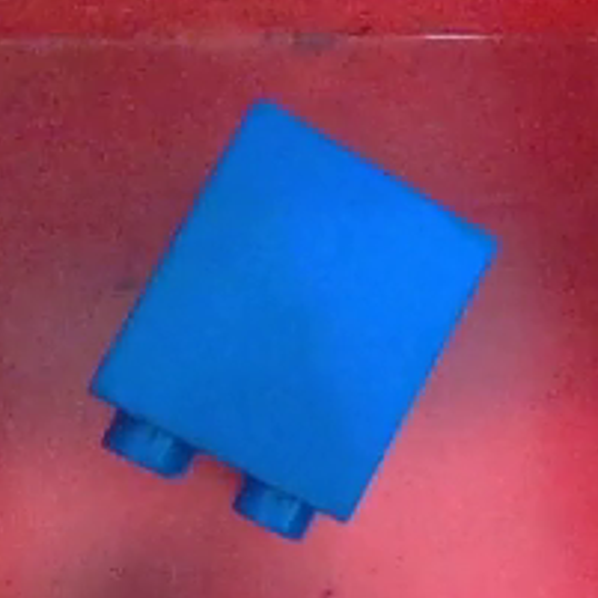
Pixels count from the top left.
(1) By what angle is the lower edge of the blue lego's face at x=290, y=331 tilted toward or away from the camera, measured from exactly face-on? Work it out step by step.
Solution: Normal (right, down, forward): (0.04, -0.14, -0.99)
Result: 7° toward
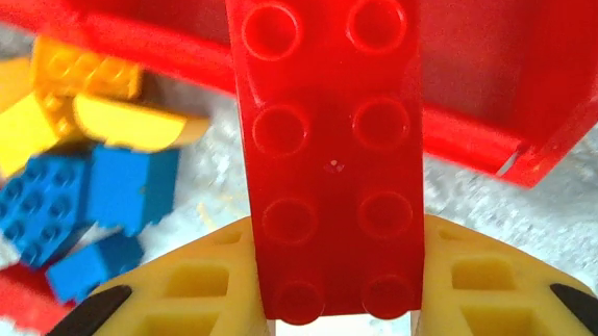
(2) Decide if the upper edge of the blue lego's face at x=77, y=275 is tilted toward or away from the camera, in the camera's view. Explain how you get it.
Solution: Normal (right, down, forward): (-0.21, 0.13, -0.97)
Result: toward
